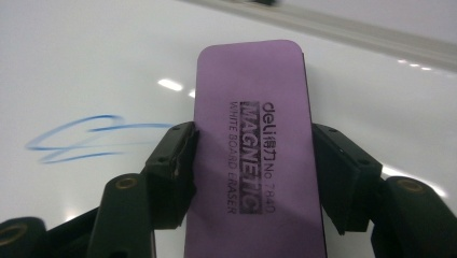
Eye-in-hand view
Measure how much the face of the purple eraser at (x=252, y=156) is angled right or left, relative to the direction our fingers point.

Left by 9°

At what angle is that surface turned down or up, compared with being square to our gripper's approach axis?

Up by 36°

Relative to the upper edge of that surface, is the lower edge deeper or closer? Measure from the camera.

Closer

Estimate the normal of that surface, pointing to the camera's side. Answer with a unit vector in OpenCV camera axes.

x=-0.11, y=-0.30, z=-0.95

